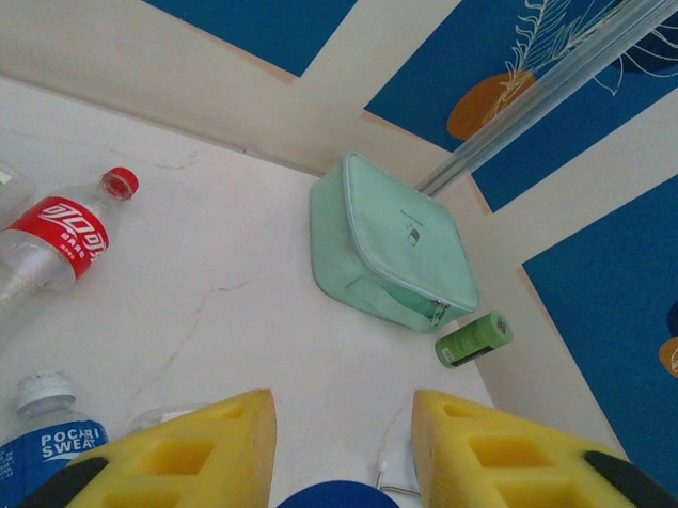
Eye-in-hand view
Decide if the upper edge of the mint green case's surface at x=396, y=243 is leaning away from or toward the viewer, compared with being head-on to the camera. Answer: away from the viewer
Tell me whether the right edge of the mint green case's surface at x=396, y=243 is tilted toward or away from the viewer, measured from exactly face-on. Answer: away from the viewer
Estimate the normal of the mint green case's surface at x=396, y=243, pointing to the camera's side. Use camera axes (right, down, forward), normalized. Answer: [0.62, -0.51, -0.60]
